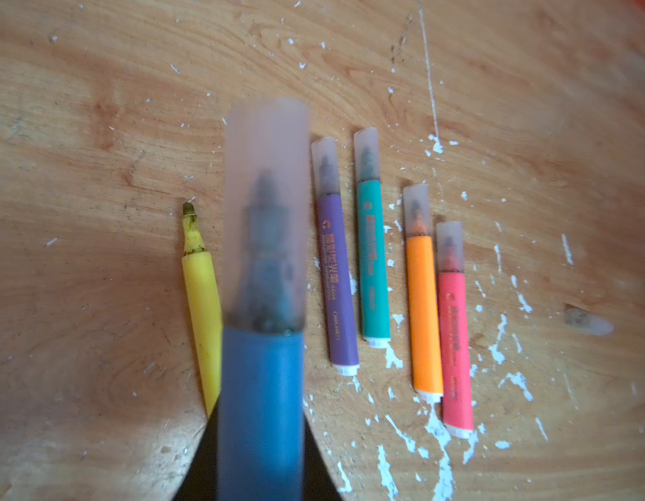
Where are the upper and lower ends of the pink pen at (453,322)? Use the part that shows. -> (446,222) and (462,438)
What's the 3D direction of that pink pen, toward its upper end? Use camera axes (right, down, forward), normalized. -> (0.03, -0.97, 0.23)
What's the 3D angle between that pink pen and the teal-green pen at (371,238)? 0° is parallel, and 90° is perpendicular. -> 5 degrees
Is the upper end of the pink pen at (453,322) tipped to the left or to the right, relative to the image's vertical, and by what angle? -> 4 degrees to the left
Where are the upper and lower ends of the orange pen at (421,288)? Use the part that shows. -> (414,184) and (429,403)
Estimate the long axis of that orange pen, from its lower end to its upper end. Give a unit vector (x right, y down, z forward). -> (0.00, -0.98, 0.18)
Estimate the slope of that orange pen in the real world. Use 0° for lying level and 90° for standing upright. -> 1 degree
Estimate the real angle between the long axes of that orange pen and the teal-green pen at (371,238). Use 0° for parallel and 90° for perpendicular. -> 2 degrees
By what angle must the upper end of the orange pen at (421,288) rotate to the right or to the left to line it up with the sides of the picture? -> turn it 4 degrees to the right
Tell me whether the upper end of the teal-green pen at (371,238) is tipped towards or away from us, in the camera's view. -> away from us
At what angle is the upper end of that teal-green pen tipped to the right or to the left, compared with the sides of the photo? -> 3 degrees to the left
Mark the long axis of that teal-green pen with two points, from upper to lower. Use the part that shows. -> (366,128) and (376,348)
